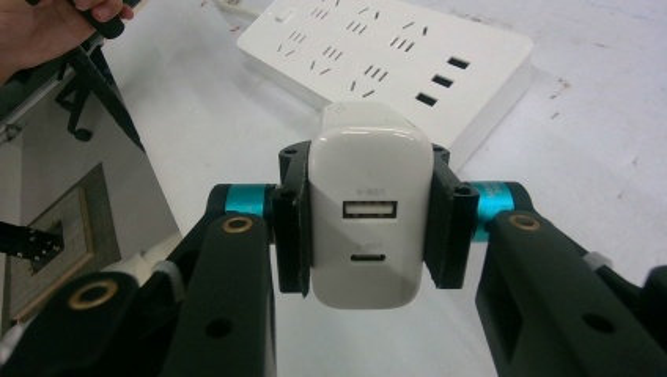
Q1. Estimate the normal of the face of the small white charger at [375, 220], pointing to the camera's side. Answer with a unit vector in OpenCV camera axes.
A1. [-0.03, 0.31, -0.95]

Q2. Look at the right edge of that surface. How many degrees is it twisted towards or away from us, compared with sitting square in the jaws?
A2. Towards us by 2°

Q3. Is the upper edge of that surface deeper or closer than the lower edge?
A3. Closer

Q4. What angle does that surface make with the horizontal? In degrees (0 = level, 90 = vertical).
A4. 48°

